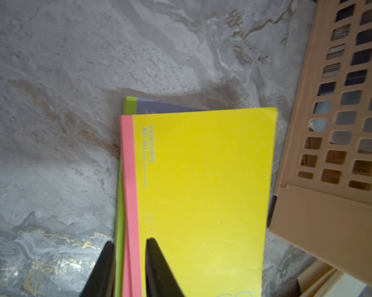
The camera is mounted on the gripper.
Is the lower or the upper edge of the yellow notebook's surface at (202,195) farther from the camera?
lower
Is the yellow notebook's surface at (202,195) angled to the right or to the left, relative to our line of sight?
right
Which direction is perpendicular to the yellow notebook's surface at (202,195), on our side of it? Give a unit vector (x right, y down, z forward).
x=0.56, y=0.13, z=-0.82
